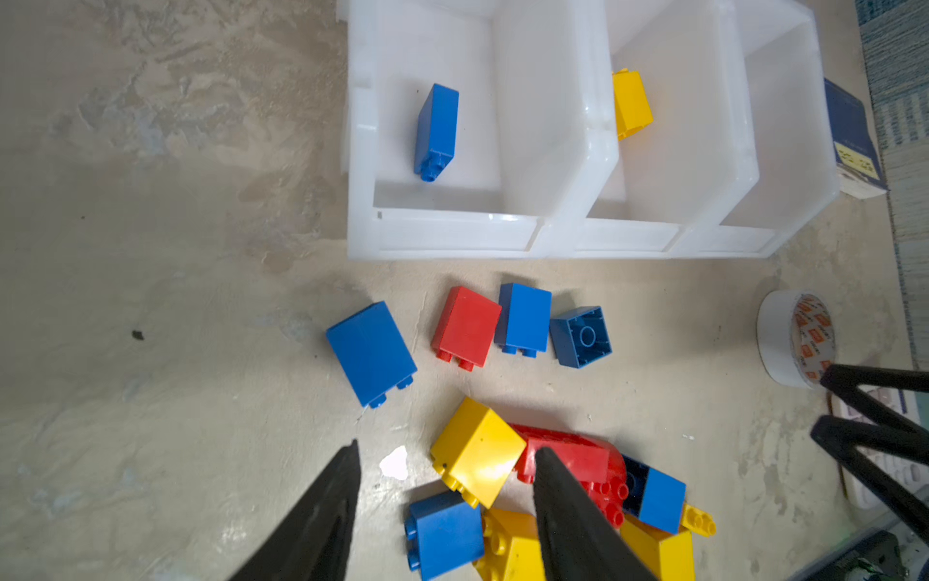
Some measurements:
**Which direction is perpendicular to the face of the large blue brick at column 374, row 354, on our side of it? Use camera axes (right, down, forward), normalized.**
[0.40, -0.06, -0.92]

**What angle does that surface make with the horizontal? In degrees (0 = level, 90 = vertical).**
1°

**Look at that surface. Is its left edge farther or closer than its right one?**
closer

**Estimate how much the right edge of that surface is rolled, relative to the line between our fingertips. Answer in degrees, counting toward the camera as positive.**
-20

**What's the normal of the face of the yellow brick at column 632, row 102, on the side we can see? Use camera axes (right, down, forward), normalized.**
[0.35, -0.05, -0.93]

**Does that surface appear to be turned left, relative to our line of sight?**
no

